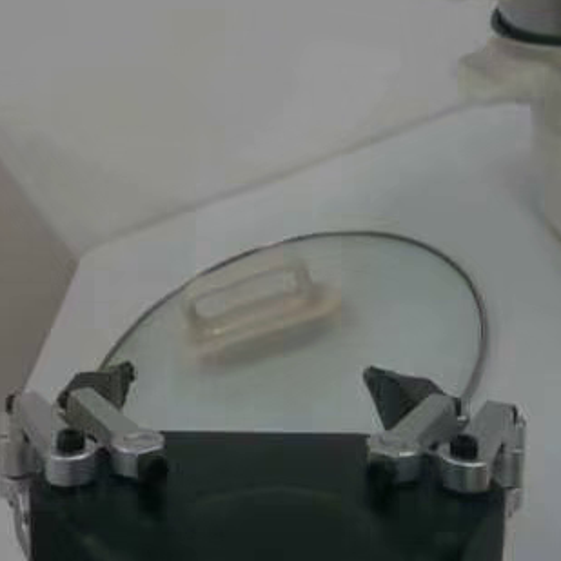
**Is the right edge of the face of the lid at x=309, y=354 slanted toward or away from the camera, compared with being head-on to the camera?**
toward the camera

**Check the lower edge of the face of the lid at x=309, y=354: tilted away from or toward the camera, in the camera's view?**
toward the camera

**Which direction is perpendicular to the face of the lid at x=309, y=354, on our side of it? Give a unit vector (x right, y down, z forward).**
[-0.32, -0.78, -0.54]

